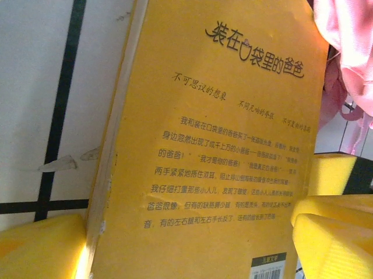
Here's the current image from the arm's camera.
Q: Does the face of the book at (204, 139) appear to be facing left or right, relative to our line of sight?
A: right
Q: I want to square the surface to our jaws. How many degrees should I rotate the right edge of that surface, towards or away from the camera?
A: turn it towards the camera by 33 degrees
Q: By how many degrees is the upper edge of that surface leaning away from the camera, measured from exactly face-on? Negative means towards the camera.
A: -6
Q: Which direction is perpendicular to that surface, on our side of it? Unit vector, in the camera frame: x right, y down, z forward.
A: (0.54, 0.08, -0.84)
